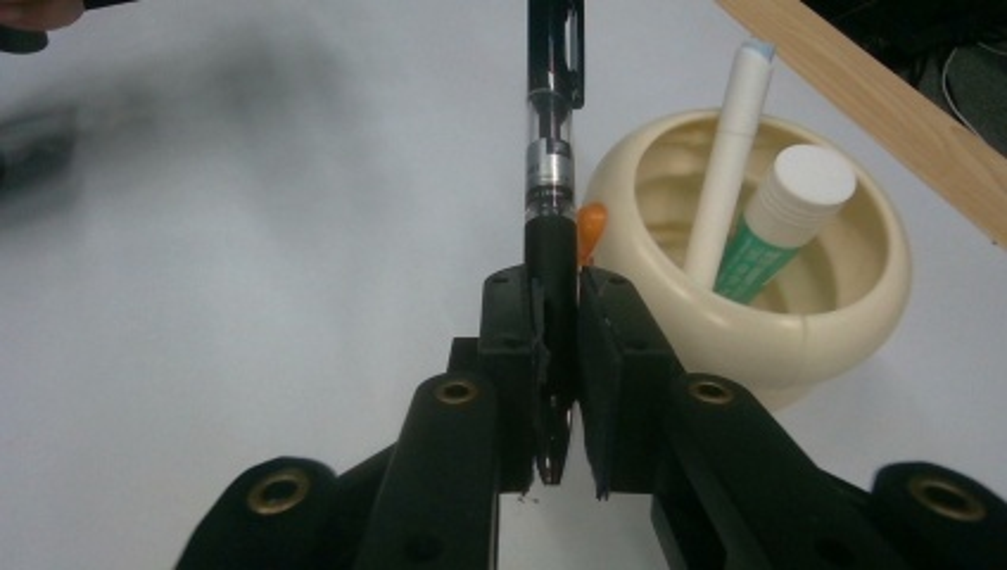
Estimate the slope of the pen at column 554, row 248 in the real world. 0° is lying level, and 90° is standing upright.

12°

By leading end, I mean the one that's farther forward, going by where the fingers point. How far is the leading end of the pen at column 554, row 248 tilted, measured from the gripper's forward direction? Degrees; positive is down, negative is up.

-54

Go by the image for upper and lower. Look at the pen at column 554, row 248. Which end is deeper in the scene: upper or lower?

The upper end

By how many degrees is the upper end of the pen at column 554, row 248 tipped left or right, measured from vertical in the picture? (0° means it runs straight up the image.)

1° left

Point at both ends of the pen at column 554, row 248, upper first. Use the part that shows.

column 550, row 0 and column 556, row 483

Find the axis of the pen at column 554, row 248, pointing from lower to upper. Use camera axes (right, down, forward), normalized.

(0.02, -0.95, 0.32)

